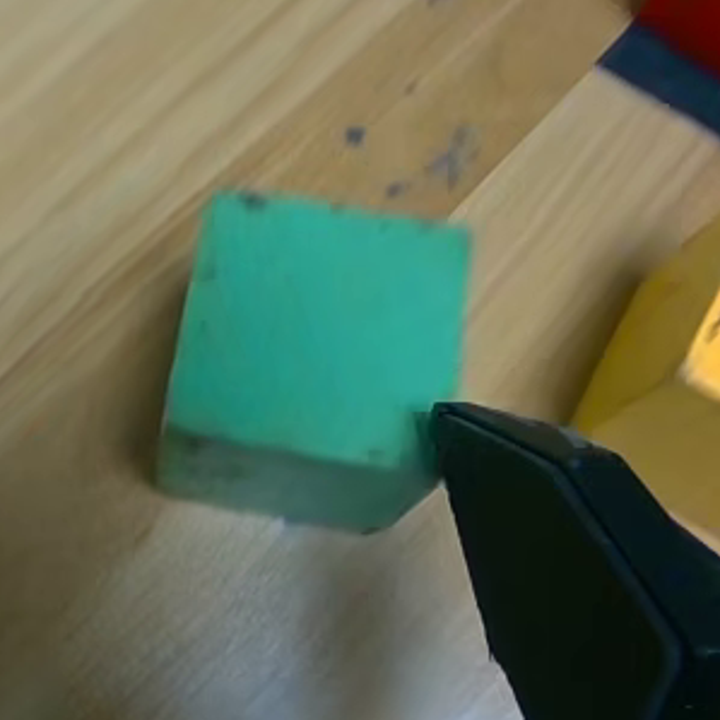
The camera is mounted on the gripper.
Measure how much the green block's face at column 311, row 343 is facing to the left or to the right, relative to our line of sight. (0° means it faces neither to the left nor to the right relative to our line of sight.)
12 degrees to the right

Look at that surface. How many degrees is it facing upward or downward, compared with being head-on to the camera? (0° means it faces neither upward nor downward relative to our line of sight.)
22 degrees upward

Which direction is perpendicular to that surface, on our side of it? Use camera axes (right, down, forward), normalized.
[0.23, -0.35, -0.91]

